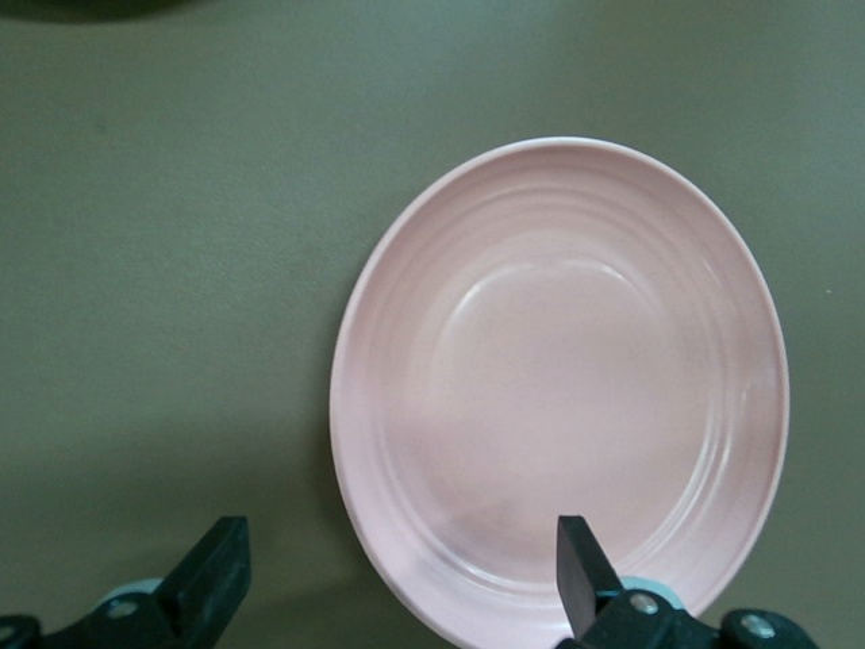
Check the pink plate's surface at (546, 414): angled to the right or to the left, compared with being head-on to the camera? To the right.
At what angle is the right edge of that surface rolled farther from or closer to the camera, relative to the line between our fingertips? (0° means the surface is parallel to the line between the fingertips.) Farther from the camera by 18°.
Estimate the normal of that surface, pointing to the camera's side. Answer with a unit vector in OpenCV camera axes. x=0.30, y=-0.06, z=-0.95
